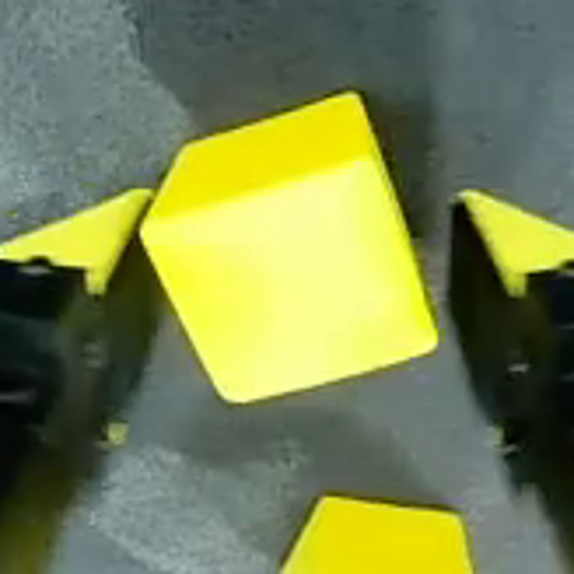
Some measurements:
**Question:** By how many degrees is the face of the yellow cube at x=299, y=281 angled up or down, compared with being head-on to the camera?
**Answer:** down by 30°

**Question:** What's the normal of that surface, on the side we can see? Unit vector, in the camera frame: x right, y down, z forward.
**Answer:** x=-0.02, y=0.50, z=-0.86

